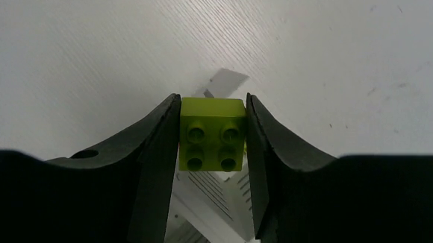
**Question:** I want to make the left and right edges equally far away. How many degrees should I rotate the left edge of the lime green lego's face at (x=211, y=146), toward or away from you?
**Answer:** turn it away from me by 2°

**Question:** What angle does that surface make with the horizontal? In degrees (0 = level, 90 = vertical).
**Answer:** 13°

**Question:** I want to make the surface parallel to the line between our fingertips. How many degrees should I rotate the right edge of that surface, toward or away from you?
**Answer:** turn it toward me by 5°

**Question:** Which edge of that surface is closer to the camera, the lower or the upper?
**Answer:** upper

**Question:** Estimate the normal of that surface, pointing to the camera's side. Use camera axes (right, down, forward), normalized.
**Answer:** (0.05, 0.42, -0.91)

